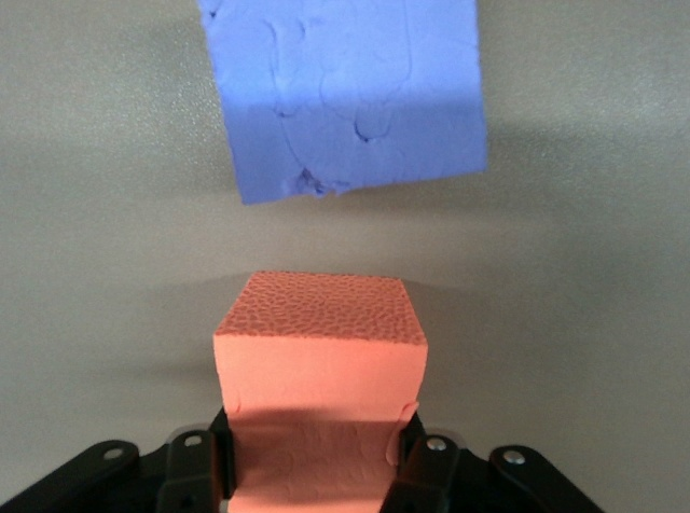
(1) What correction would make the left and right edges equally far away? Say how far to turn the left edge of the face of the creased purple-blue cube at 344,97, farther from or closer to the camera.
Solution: turn it 3 degrees farther from the camera
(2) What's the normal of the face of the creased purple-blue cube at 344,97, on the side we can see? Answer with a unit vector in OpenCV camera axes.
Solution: x=0.05, y=0.26, z=-0.97
